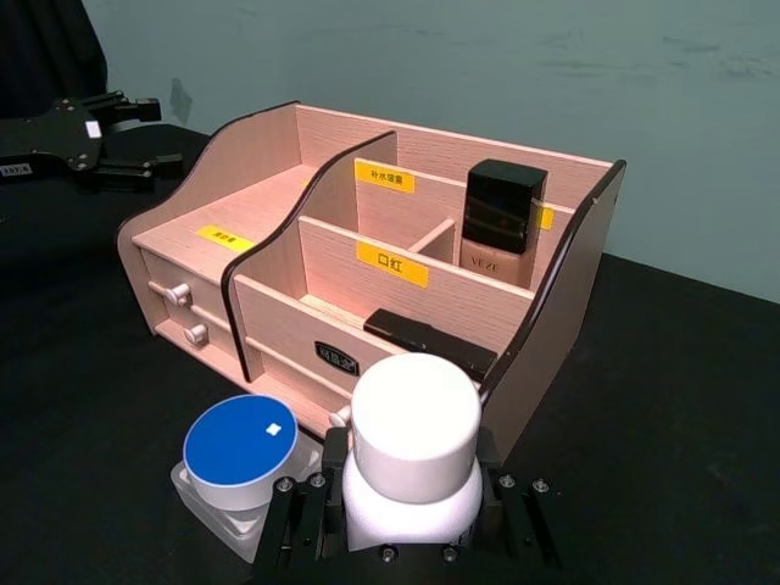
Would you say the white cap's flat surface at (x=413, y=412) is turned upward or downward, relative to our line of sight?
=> Up.
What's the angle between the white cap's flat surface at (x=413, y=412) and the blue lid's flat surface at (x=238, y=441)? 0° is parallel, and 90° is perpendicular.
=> 3 deg.
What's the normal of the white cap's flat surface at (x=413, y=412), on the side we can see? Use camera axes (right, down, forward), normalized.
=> x=-0.02, y=-0.79, z=-0.62
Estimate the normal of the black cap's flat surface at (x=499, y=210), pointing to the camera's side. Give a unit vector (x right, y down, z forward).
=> x=-0.52, y=0.49, z=-0.70
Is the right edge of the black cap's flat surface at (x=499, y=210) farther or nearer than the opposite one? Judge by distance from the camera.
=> Nearer.
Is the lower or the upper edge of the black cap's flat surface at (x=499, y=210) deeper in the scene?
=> Lower.
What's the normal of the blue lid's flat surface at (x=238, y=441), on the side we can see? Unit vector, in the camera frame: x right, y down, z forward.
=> x=-0.03, y=-0.82, z=-0.57
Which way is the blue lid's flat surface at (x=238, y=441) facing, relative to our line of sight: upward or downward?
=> Up.
